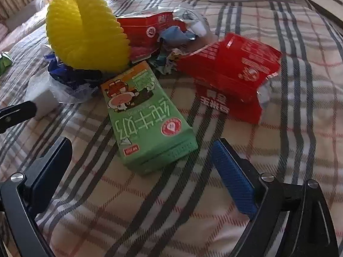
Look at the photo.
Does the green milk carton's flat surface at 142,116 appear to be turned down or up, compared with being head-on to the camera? up
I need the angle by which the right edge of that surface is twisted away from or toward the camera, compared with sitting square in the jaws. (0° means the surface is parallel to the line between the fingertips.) toward by 20 degrees
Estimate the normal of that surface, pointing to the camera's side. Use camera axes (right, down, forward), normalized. (-0.21, -0.48, -0.85)
